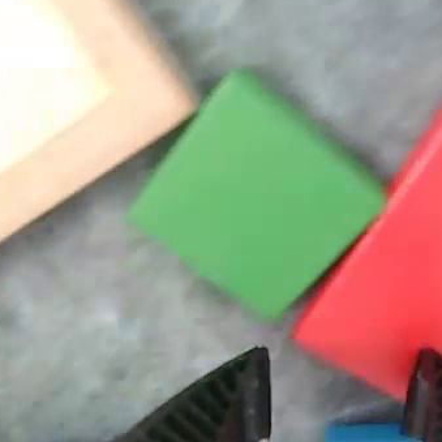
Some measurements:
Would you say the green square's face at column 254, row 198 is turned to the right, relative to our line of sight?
No.
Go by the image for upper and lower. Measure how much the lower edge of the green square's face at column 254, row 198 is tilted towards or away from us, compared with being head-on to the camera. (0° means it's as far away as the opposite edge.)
Away by 20°.
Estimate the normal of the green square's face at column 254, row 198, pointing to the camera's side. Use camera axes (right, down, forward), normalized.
[-0.23, 0.37, -0.90]
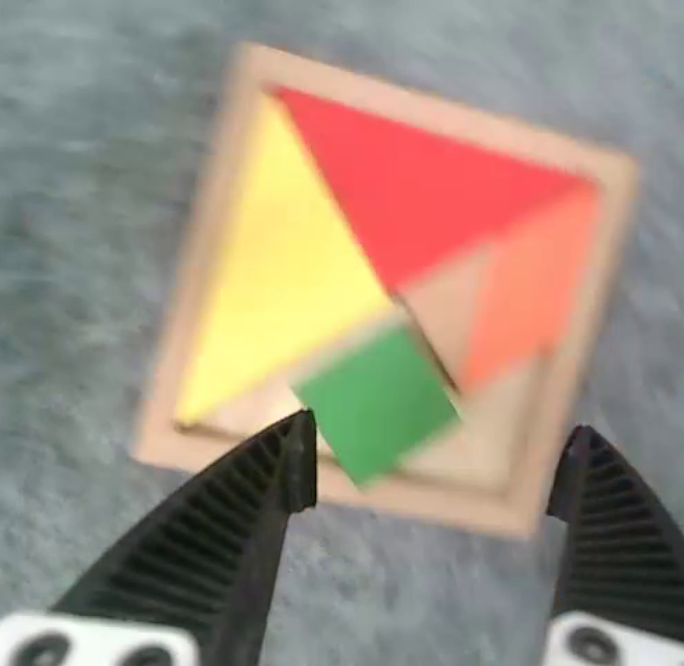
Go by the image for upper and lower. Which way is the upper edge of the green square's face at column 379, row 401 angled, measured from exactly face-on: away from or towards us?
Towards.
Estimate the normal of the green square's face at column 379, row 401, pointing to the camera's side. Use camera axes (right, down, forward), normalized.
[0.05, 0.13, -0.99]
